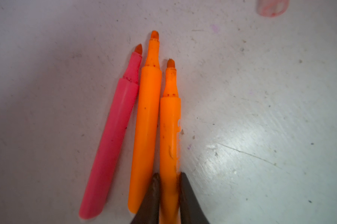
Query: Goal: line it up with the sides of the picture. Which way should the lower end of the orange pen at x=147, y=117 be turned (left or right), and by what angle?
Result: turn it 5 deg right
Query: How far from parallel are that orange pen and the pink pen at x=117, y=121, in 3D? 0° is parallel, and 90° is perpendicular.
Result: 12 deg
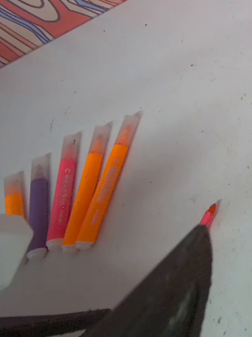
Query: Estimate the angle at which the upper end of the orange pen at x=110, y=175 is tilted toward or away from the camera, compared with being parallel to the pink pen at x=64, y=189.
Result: 18 deg toward
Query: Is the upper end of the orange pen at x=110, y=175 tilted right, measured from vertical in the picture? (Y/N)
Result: Y
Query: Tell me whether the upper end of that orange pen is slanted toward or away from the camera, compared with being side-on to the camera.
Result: away
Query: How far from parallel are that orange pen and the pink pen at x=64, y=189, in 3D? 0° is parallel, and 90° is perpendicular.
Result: 23 deg
